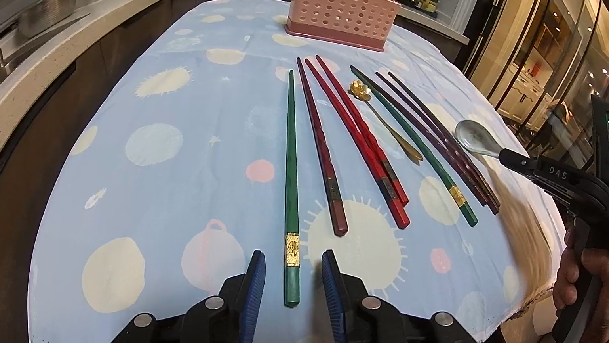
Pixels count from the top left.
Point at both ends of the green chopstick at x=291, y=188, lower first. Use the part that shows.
x=291, y=307 and x=291, y=69
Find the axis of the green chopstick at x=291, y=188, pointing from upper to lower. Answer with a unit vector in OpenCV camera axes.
x=0.03, y=0.76, z=-0.65
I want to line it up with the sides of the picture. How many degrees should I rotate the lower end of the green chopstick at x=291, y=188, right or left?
0 deg
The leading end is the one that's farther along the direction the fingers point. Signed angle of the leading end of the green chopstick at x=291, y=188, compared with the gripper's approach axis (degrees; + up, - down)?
39
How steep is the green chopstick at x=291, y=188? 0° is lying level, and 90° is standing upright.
1 deg
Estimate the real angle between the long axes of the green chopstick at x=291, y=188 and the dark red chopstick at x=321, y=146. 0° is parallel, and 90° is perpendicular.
5 deg
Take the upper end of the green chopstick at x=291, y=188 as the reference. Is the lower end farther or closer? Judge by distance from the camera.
closer
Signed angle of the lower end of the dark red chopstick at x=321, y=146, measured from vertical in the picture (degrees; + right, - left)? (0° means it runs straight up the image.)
14
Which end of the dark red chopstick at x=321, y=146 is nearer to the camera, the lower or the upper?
the lower end
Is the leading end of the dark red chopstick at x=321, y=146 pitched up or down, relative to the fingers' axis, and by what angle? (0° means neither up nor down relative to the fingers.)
40 deg up
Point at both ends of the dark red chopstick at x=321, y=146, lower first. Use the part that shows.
x=342, y=236 and x=297, y=58
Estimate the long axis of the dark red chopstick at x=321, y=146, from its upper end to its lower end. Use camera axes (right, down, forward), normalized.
x=0.12, y=0.76, z=-0.64
